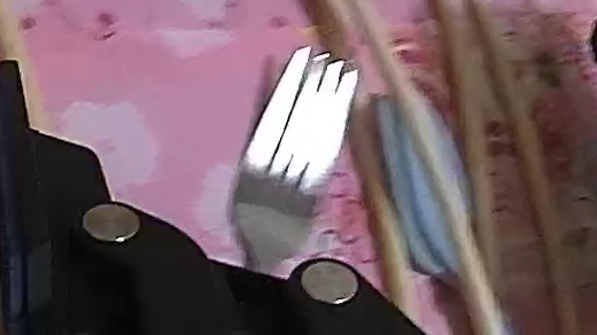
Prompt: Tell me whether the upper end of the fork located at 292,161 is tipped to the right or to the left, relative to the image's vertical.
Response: Right

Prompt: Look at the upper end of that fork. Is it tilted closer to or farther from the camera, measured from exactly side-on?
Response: Farther

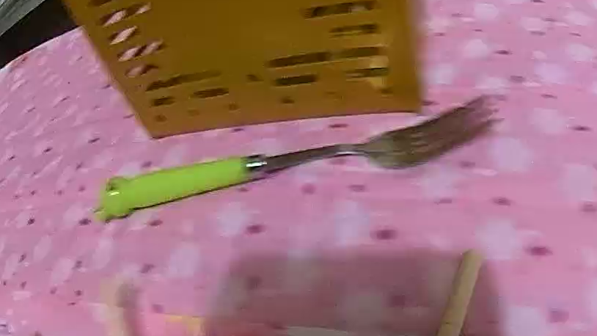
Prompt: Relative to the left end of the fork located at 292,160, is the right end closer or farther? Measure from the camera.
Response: Closer

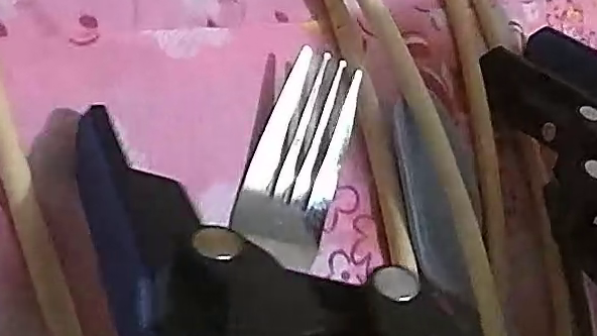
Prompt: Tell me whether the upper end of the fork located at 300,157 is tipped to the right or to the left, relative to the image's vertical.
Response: Right

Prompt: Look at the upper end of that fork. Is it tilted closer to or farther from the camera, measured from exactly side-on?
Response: Farther

